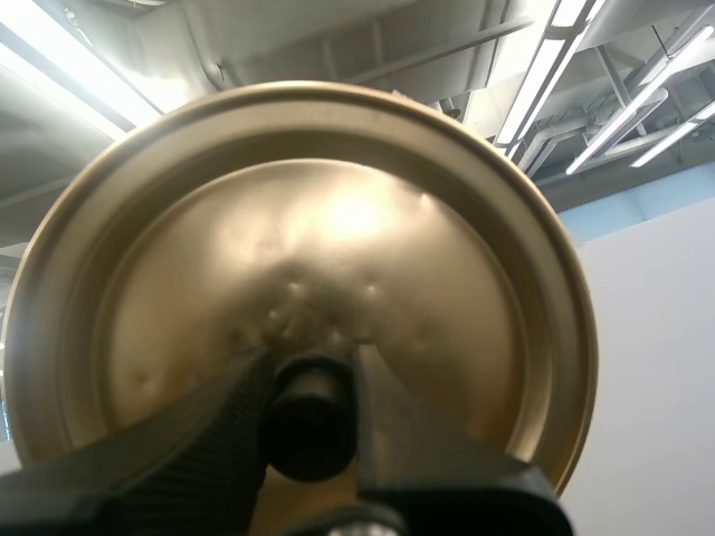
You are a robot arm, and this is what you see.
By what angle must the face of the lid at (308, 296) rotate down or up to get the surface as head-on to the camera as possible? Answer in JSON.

{"turn": "up", "degrees": 8}

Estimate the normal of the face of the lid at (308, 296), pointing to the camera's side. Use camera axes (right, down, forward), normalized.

x=0.02, y=0.08, z=-1.00

